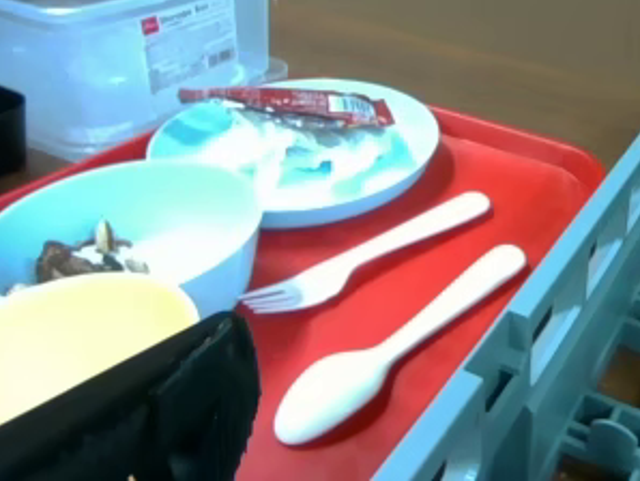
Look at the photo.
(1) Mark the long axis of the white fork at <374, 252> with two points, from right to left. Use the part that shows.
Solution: <486, 194> and <249, 316>
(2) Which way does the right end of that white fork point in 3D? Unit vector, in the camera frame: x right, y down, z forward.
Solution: x=0.84, y=-0.39, z=0.39
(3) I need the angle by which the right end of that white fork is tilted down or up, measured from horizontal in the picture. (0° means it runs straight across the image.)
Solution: 27 degrees up
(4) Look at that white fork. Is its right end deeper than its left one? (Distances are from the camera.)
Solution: yes
